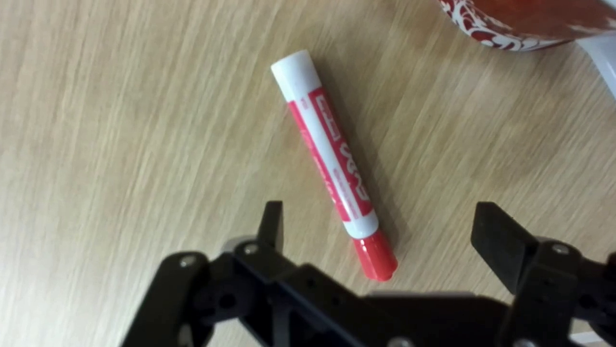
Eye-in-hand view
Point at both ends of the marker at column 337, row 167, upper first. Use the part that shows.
column 286, row 57 and column 388, row 279
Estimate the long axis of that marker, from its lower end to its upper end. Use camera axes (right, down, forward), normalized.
(-0.42, -0.88, -0.21)
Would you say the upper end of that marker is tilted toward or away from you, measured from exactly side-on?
Toward
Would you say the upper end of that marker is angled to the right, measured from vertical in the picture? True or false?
False
